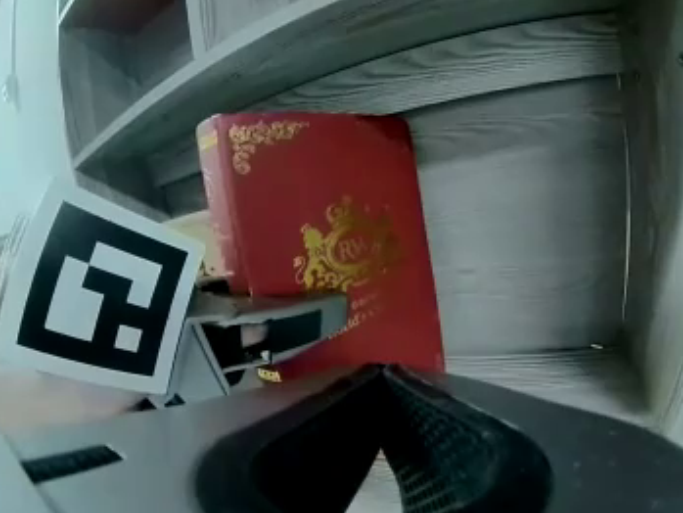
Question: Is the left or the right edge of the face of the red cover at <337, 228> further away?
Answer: right

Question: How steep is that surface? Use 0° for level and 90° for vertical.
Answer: 88°

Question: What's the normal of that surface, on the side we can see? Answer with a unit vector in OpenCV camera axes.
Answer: (0.58, 0.06, -0.81)

